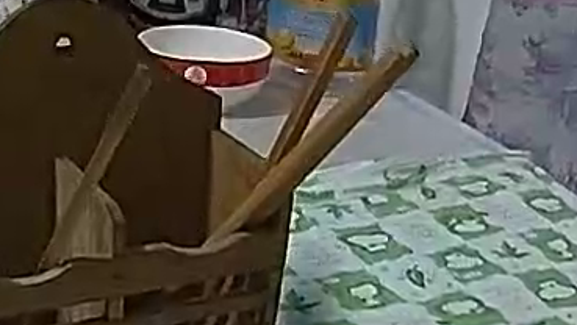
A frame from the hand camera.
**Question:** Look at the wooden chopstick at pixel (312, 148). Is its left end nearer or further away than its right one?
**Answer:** further away

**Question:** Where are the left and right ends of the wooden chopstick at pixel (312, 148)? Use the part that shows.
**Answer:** (210, 249) and (413, 47)

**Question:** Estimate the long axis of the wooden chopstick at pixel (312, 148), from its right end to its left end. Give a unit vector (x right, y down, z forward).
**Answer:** x=-0.64, y=0.64, z=0.42

